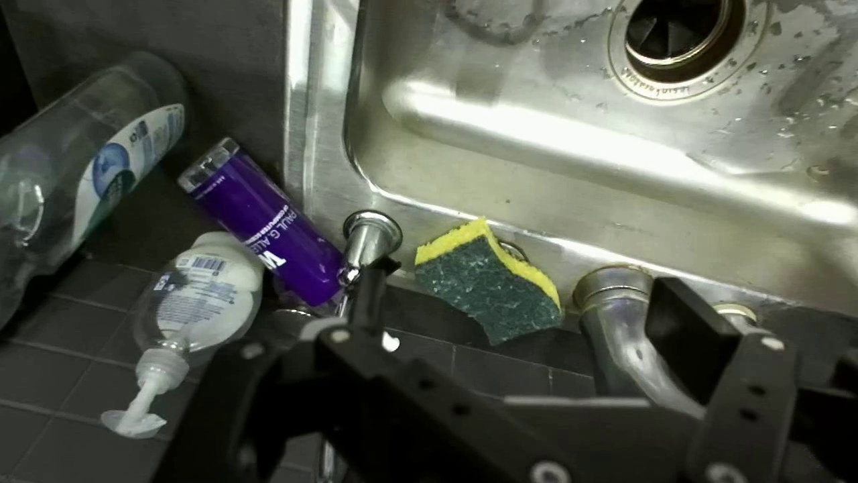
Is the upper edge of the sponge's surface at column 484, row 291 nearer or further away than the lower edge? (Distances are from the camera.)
Nearer.

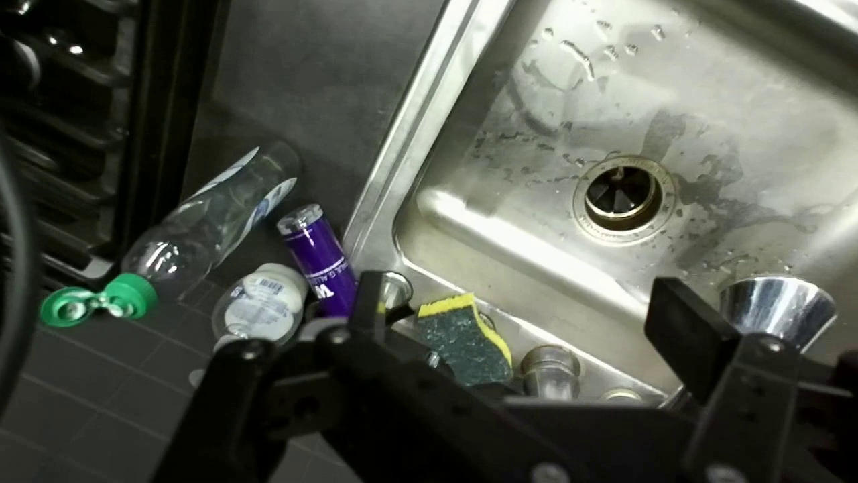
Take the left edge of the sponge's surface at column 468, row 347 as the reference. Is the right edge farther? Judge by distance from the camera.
No.

